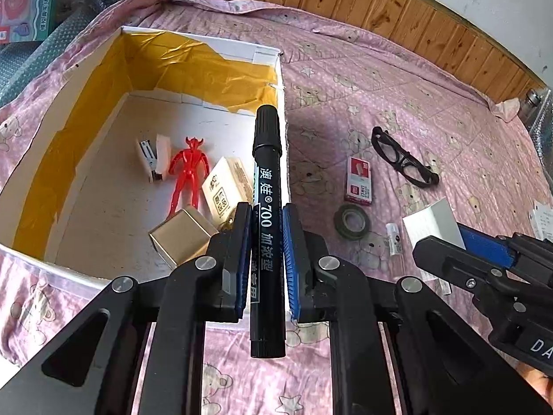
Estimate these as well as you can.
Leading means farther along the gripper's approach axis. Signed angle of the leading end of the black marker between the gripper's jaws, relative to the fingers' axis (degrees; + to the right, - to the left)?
1
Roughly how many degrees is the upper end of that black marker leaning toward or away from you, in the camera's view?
Away by 24°.
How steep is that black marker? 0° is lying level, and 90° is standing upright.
3°.
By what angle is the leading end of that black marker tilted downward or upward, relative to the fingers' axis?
Up by 36°.
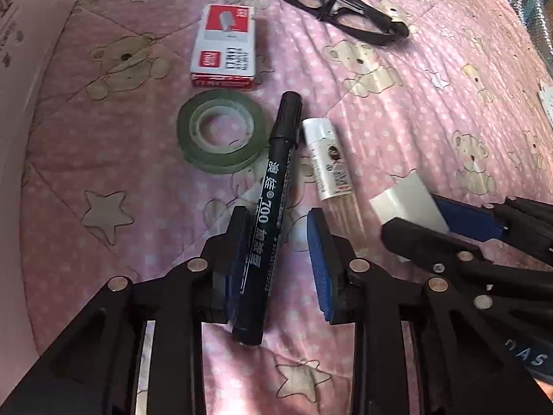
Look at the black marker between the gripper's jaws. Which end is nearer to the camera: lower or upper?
Lower.
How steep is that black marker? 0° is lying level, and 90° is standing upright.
2°.
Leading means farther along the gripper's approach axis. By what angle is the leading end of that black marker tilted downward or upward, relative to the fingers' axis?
Up by 44°.
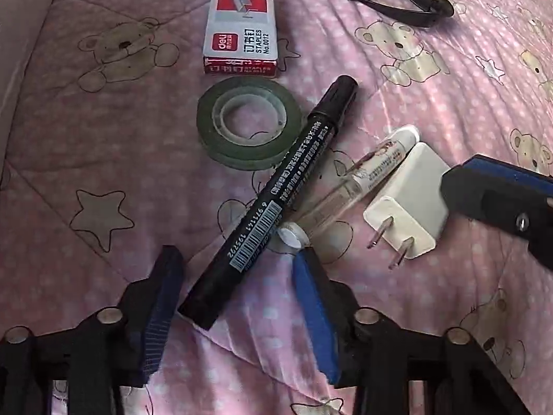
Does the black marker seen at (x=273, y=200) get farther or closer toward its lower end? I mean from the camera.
Closer.
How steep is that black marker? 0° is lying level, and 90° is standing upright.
0°.
